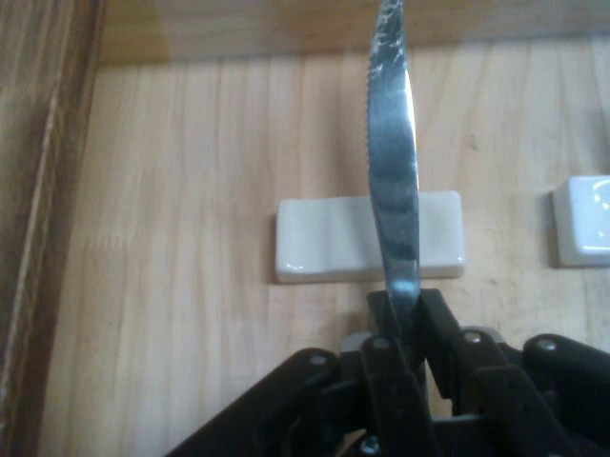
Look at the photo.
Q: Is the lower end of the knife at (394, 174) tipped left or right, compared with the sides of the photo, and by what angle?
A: 5° right
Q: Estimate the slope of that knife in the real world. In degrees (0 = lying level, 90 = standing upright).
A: 27°
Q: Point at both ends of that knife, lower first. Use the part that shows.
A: (408, 338) and (381, 0)
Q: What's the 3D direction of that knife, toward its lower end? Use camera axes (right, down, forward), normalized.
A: (0.10, 0.98, 0.14)
